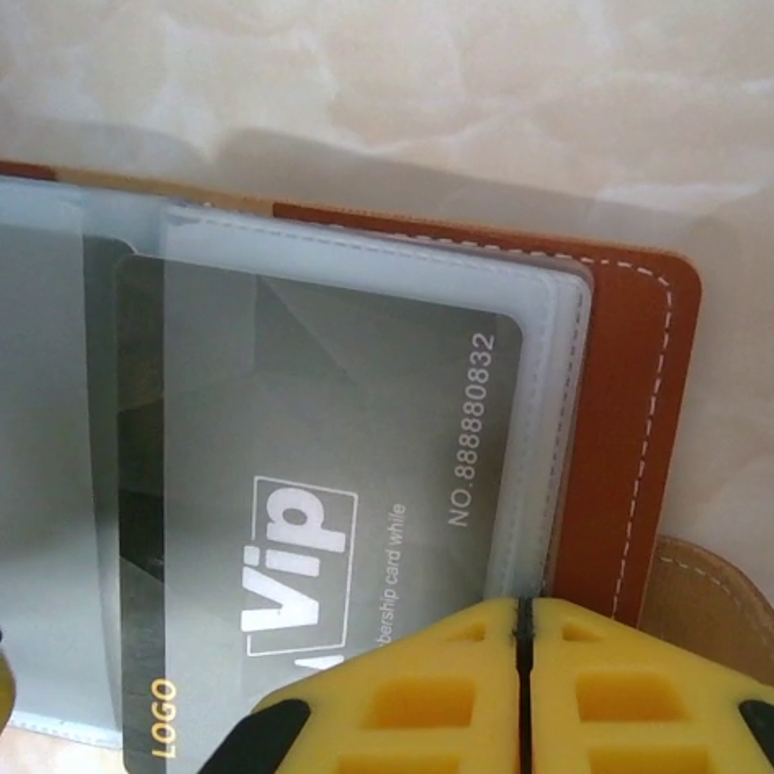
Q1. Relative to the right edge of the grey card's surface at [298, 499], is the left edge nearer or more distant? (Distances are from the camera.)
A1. more distant

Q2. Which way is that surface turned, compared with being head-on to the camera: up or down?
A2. down

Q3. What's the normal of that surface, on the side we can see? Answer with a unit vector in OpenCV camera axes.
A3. (-0.31, 0.25, -0.92)

